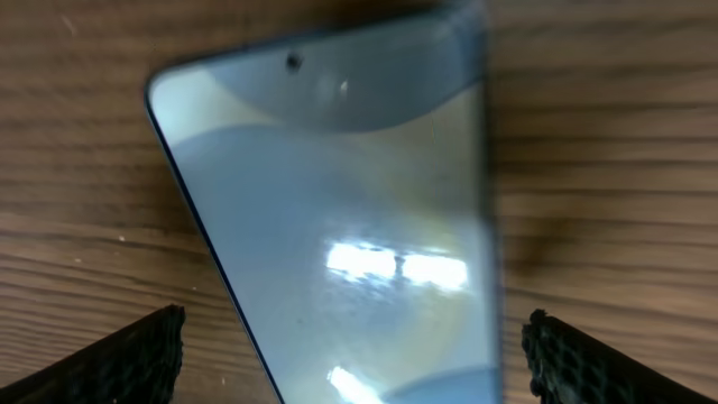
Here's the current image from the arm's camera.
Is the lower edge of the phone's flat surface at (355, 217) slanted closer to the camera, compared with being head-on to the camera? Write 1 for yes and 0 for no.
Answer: 0
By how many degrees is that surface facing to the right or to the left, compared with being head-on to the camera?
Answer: 4° left
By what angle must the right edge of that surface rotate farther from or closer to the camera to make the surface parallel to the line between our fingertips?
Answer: turn it 3° farther from the camera
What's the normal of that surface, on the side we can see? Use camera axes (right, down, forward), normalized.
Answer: x=-0.06, y=0.42, z=-0.90
